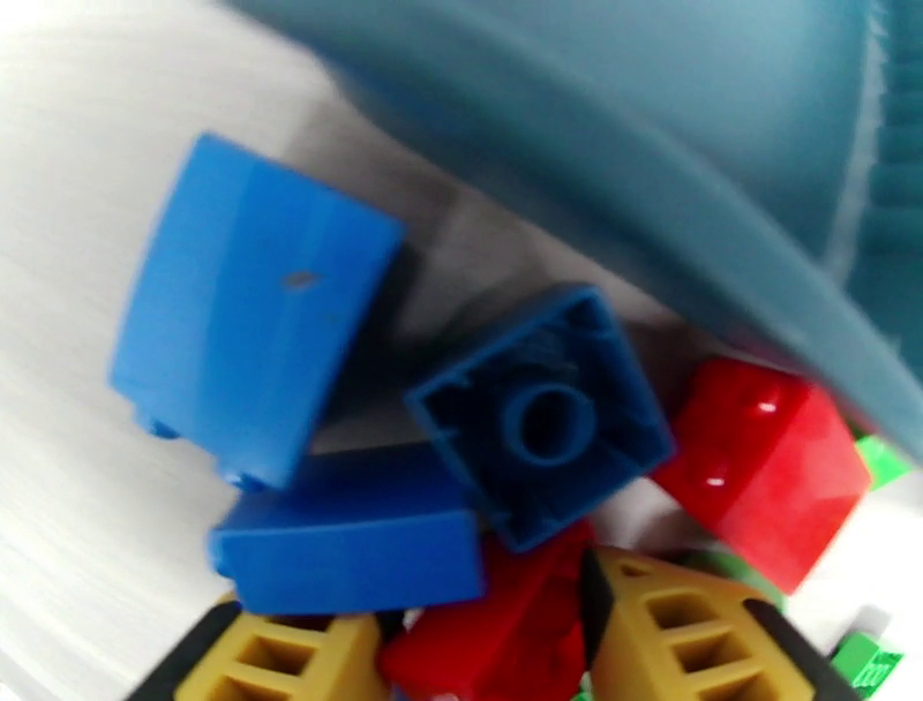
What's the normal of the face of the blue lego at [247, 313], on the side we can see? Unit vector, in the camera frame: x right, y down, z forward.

x=0.15, y=0.09, z=-0.98

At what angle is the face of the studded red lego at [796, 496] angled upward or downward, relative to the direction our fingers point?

21° upward

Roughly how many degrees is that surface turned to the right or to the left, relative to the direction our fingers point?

6° to the right

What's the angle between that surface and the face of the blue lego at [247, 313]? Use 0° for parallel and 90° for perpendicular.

5°

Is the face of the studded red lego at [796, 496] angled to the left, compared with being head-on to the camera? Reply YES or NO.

NO

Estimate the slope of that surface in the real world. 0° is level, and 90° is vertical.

2°

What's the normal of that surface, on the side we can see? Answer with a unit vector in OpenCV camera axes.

x=0.08, y=0.13, z=-0.99

